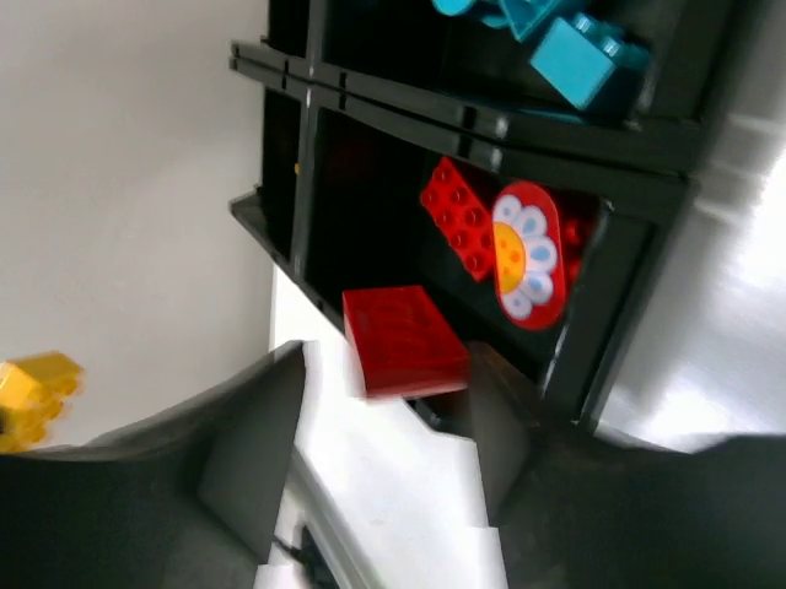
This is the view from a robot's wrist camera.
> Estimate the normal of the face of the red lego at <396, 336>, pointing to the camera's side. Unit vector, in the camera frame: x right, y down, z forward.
(-0.04, -0.89, -0.45)
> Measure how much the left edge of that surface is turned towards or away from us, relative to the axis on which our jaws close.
away from us by 2 degrees
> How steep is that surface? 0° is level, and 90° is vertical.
82 degrees
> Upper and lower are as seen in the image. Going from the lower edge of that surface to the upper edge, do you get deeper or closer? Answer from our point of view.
deeper
